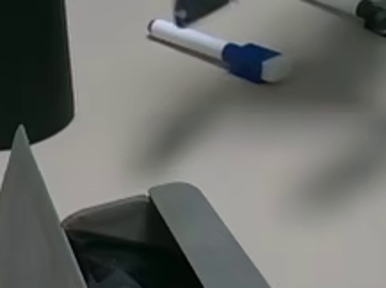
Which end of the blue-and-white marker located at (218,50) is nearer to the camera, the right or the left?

right

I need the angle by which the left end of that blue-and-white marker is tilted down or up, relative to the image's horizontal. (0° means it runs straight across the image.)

20 degrees up

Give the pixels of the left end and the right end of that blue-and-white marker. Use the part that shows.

(148,25) and (288,75)

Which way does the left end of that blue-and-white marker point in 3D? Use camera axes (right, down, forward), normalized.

[-0.54, -0.30, 0.78]

